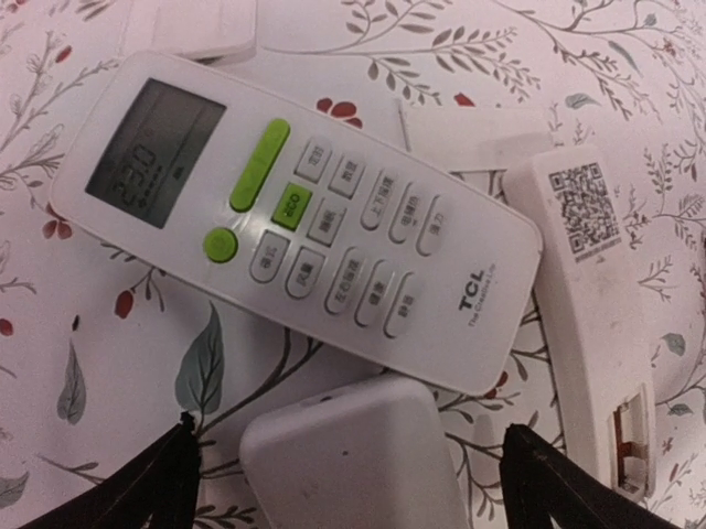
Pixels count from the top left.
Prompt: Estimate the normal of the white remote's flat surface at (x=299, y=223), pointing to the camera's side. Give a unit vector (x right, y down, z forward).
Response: x=0.18, y=-0.07, z=-0.98

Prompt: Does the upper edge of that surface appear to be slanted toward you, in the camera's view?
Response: No.

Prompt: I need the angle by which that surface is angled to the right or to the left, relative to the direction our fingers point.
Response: Right by 12°.

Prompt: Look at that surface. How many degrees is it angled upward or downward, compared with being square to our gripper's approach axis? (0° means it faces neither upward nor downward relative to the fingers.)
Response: Up by 30°.

